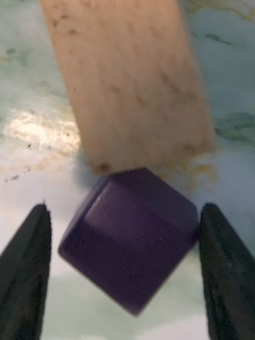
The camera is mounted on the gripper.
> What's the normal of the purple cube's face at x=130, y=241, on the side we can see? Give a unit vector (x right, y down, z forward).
x=-0.18, y=0.29, z=-0.94
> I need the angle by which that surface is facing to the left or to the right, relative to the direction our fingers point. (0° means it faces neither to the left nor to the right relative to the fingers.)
left by 14 degrees
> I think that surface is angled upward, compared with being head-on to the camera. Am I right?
no
